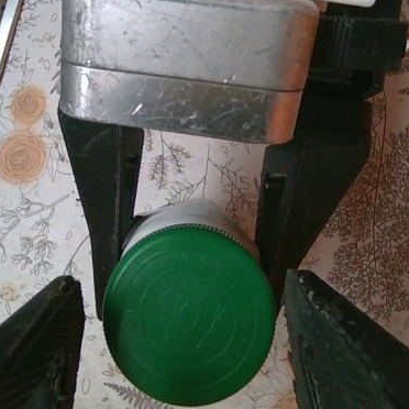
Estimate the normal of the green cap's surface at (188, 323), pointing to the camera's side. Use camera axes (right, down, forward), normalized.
(0.03, 0.04, -1.00)
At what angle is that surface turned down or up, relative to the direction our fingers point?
Up by 32 degrees.
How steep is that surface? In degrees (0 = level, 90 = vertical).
6 degrees.
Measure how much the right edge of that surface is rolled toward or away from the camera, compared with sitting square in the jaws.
Toward by 1 degree.
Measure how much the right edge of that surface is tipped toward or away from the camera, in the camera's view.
0 degrees.
